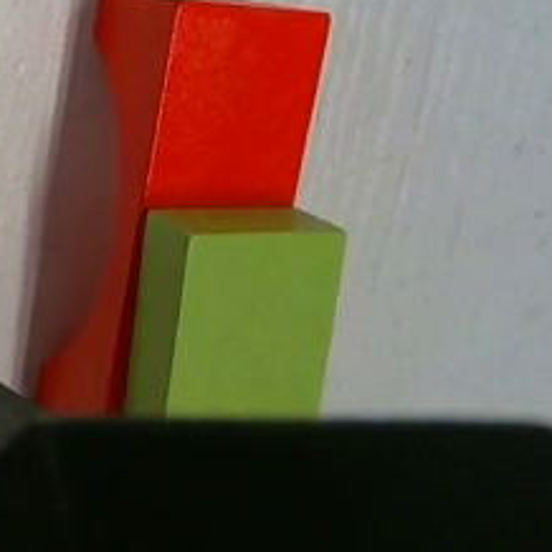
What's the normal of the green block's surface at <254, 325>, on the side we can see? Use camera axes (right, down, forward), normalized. [0.53, 0.31, -0.79]
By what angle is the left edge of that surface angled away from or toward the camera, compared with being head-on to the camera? toward by 33 deg
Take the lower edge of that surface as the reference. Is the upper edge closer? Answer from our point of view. yes
